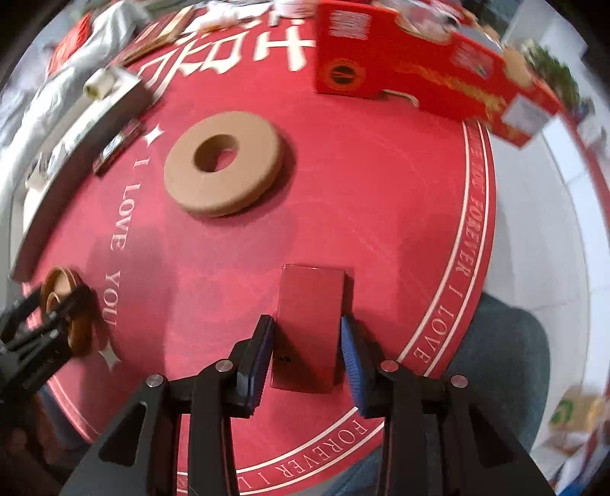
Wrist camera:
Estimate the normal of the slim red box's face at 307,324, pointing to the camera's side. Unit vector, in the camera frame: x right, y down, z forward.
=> x=-0.01, y=-0.29, z=-0.96
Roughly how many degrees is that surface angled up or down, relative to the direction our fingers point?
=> Up by 28°.
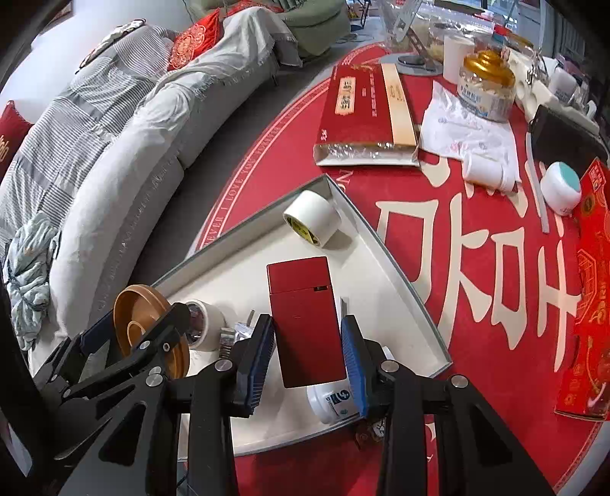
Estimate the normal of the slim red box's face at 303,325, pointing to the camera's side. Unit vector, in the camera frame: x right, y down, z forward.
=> x=-0.10, y=-0.22, z=-0.97
